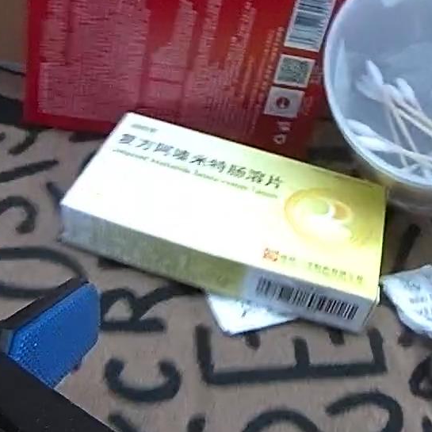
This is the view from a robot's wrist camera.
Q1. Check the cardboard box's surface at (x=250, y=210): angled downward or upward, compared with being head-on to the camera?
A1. upward

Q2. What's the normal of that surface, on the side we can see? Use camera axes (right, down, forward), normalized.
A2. [0.13, -0.68, -0.72]

